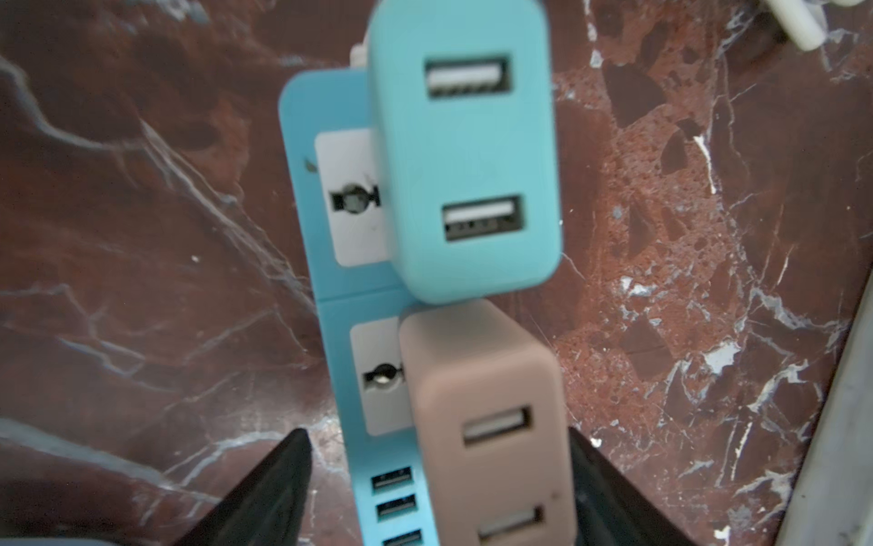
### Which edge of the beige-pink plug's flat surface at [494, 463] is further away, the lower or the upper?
the lower edge

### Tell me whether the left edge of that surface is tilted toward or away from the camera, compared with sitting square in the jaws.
toward the camera

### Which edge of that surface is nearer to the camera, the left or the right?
the left edge

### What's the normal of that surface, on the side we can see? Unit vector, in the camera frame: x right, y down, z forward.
x=0.16, y=0.14, z=-0.98

